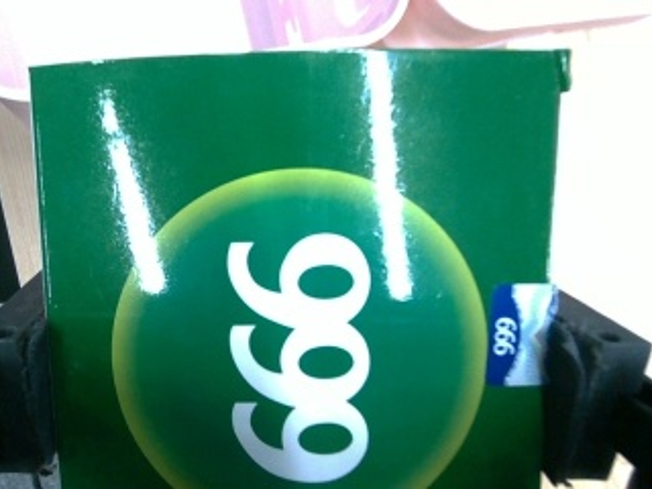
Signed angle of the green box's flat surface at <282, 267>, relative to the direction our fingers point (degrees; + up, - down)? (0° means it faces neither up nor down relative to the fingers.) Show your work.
Normal (right, down, forward): (0.18, 0.14, -0.97)
Fingers: (-0.19, -0.31, 0.93)
Result: 10
